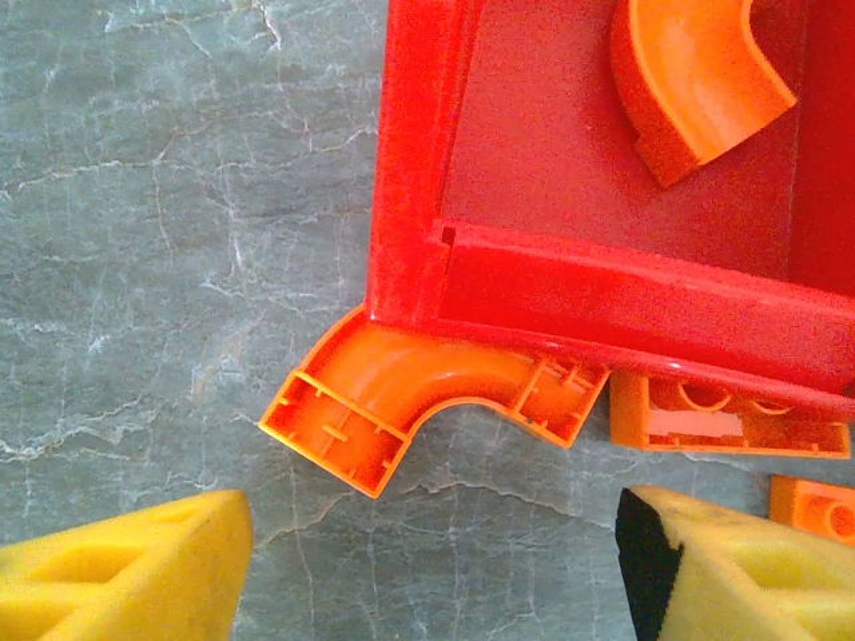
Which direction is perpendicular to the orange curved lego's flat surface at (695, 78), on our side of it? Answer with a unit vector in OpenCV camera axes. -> (0.07, 0.07, -1.00)
